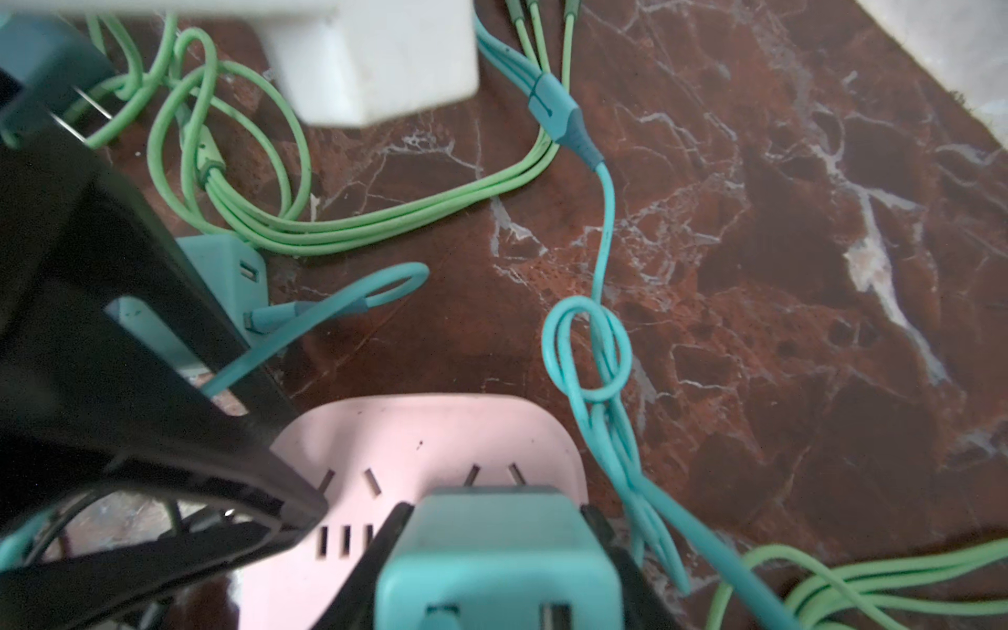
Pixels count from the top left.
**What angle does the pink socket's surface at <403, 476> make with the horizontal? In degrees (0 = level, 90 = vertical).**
2 deg

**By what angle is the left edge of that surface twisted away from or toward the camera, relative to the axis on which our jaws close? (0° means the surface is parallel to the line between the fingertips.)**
2 deg toward

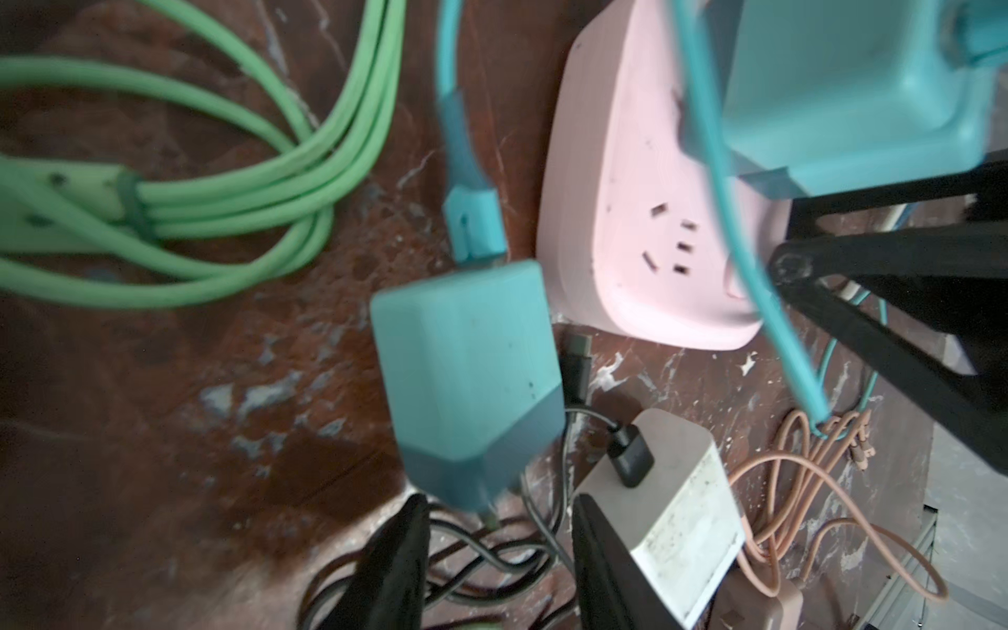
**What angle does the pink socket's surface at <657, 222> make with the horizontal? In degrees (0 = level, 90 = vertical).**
1 deg

